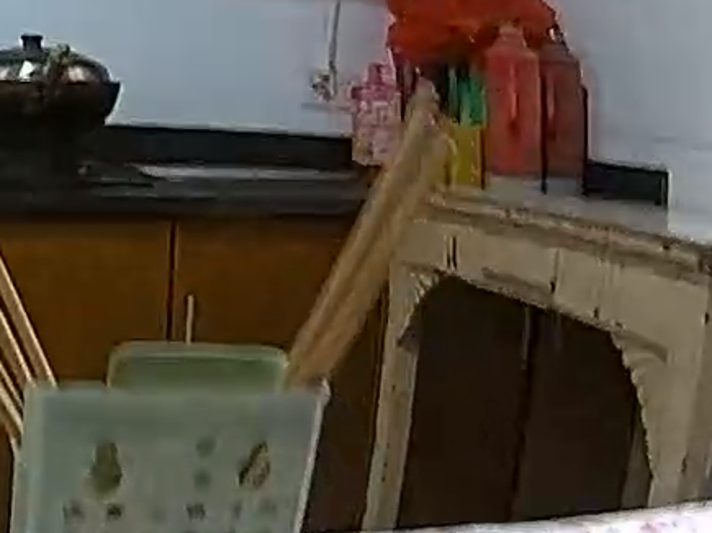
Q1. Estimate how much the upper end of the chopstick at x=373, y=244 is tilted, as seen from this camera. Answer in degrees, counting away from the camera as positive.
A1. -3

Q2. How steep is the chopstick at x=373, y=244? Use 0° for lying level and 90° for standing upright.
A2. 66°

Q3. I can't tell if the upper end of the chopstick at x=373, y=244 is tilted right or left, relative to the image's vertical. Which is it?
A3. right

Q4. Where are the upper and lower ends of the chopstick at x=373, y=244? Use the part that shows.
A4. x=443, y=95 and x=294, y=390

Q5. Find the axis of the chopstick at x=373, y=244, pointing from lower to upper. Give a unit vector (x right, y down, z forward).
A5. (0.50, -0.86, -0.08)

